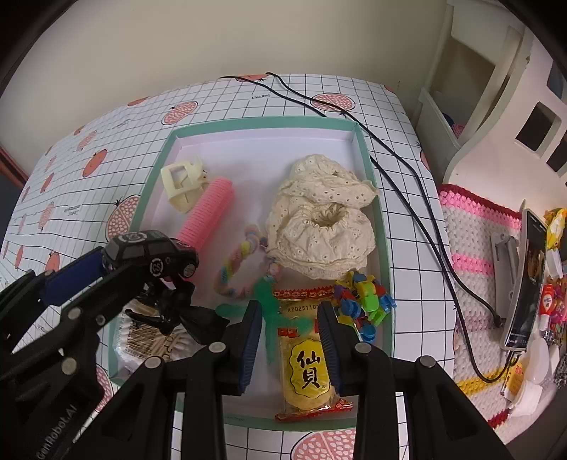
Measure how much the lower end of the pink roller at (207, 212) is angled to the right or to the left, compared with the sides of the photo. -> To the left by 31 degrees
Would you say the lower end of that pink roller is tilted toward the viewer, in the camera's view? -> Yes
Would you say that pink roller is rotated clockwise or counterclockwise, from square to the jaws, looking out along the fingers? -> Clockwise
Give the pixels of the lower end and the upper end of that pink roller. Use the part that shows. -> (187, 246) and (228, 179)
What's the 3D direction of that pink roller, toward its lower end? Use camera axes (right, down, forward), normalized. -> [-0.39, 0.83, -0.39]
